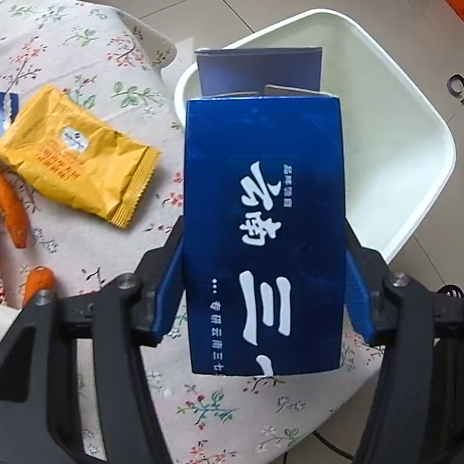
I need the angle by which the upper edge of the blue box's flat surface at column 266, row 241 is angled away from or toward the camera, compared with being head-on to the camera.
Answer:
6 deg toward
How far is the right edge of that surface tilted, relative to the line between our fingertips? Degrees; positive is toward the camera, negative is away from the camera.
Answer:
0
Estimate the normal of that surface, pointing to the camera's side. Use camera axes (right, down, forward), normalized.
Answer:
x=-0.08, y=0.07, z=-0.99
